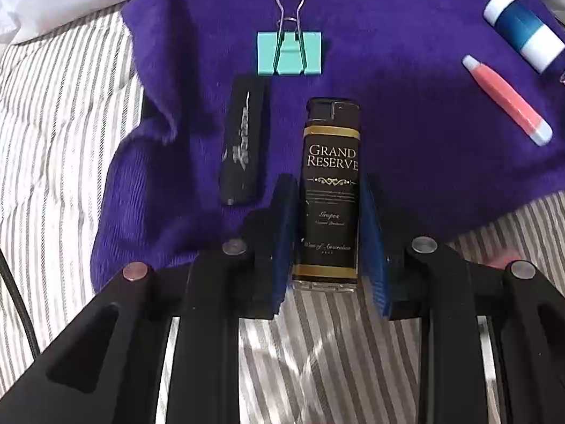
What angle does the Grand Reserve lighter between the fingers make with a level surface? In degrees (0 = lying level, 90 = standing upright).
3°

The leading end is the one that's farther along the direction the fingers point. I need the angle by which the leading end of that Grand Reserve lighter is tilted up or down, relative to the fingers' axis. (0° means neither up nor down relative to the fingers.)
46° up

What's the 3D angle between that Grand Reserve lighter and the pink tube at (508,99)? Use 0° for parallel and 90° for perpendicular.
41°

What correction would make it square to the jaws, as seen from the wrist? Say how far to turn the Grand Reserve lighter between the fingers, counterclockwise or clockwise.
Turn it 2° counterclockwise

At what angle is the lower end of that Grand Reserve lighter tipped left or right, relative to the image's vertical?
1° left

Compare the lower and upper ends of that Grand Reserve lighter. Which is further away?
Upper

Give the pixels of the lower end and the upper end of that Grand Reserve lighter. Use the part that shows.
(327,284) and (331,98)

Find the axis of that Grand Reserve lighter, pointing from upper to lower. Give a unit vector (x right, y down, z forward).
x=-0.06, y=0.99, z=-0.15

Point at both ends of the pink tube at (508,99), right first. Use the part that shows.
(549,141) and (464,58)

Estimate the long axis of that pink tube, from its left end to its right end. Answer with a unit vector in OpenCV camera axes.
x=0.61, y=0.77, z=-0.18

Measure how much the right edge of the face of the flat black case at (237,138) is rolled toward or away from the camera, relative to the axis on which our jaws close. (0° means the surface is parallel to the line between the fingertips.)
8° away

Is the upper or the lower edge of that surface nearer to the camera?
Lower

